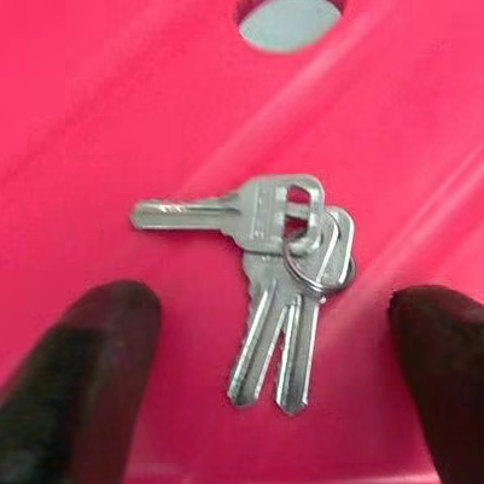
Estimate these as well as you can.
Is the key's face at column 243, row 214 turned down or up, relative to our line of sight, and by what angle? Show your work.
Normal (right, down, forward): (-0.22, -0.33, -0.92)
Result: 23 degrees up
